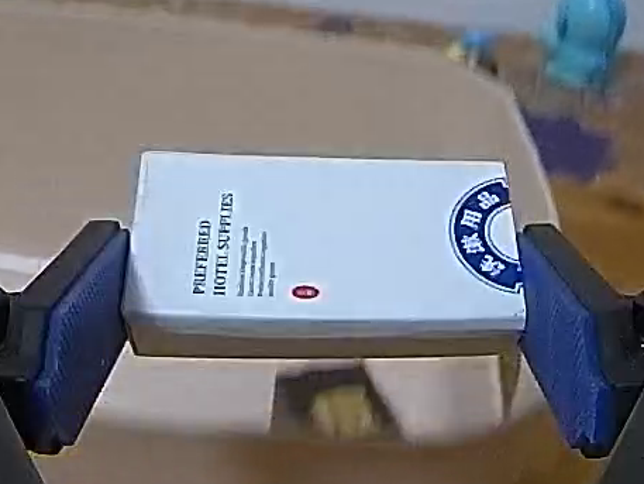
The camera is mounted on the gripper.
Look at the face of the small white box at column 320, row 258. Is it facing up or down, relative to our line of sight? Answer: up
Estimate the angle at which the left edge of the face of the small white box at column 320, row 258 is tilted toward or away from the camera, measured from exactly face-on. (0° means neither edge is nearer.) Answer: 2° toward
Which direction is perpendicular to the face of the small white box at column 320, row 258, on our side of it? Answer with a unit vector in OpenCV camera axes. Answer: x=0.03, y=-0.55, z=-0.83
